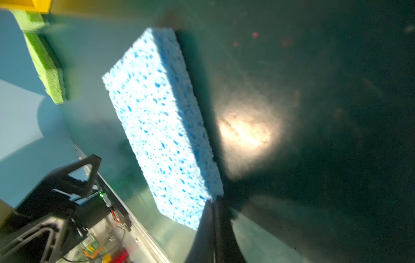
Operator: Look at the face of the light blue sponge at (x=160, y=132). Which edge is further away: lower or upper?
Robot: lower
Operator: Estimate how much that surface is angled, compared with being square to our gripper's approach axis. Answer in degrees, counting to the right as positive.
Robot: -34
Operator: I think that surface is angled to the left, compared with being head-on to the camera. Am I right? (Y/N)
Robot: Y
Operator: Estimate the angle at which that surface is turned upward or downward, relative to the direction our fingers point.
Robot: up by 3°
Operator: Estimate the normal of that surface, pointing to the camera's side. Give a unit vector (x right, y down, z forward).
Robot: [-0.57, 0.38, -0.73]
